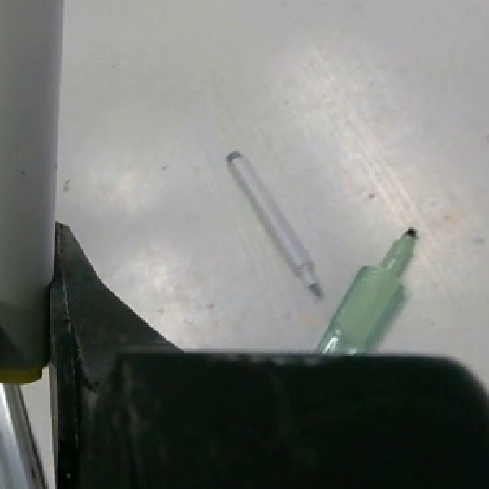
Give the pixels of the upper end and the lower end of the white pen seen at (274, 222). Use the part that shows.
(230, 153) and (321, 296)

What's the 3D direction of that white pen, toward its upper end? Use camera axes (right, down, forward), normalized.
[-0.47, -0.84, 0.27]

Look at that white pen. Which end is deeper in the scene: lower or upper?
upper

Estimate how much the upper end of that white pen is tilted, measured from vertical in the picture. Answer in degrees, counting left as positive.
32

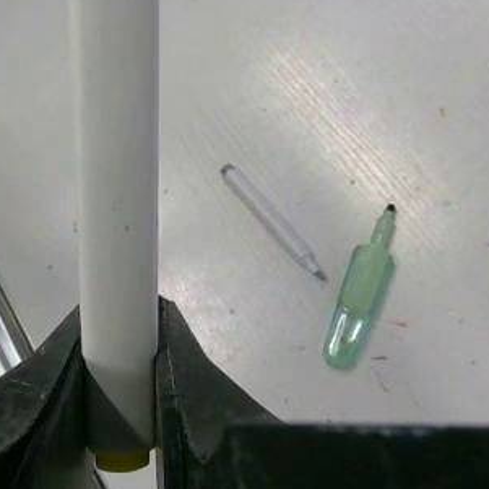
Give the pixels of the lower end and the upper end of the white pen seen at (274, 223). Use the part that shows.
(326, 281) and (223, 166)

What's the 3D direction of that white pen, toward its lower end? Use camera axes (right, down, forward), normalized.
[0.62, 0.73, -0.28]

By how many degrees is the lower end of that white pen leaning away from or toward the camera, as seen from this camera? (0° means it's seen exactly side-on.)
16° toward

